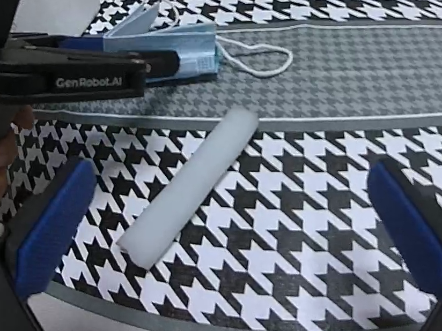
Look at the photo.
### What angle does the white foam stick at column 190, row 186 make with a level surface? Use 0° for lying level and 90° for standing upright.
0 deg

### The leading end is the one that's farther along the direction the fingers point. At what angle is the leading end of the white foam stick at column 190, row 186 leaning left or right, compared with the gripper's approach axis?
right by 37 deg

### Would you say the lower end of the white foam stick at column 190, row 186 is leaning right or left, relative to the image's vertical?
left

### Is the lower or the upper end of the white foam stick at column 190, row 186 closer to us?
lower

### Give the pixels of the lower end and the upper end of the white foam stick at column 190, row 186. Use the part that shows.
column 129, row 259 and column 250, row 110

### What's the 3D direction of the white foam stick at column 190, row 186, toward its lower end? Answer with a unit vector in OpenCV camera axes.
(-0.56, 0.74, -0.38)

